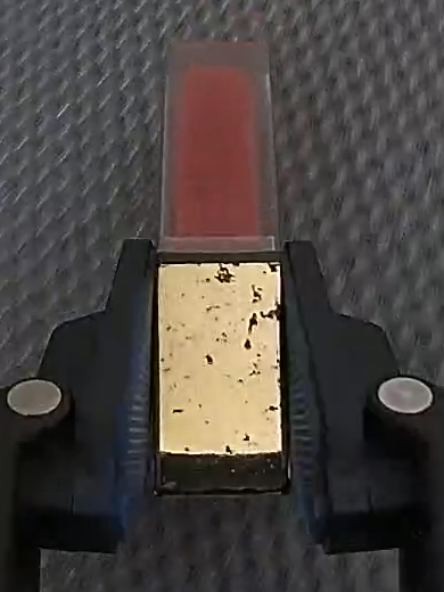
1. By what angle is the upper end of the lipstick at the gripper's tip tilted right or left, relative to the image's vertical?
0°
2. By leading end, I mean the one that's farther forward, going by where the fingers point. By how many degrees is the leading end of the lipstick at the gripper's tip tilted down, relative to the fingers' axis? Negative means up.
-35
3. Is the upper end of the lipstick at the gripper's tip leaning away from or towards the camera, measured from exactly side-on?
away
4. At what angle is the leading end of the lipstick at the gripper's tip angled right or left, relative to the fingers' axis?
0°
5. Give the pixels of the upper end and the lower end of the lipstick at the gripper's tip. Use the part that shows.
[218, 42] and [221, 492]
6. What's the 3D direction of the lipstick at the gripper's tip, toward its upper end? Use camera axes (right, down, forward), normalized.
(-0.01, -0.92, 0.38)
